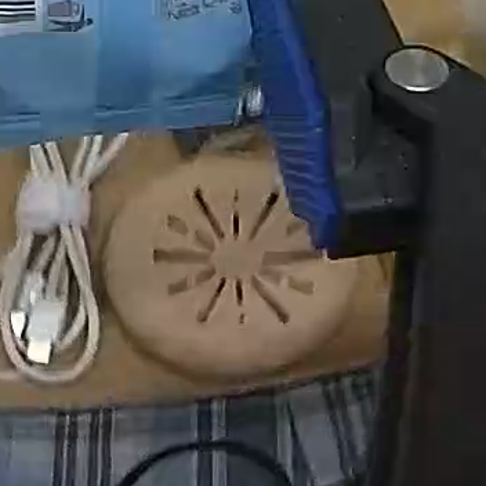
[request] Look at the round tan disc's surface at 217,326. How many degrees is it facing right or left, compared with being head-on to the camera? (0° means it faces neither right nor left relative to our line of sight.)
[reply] 12 deg right.
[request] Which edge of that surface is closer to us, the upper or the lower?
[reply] Lower.
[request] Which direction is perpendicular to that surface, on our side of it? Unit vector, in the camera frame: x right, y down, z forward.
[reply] x=0.21, y=-0.32, z=-0.92
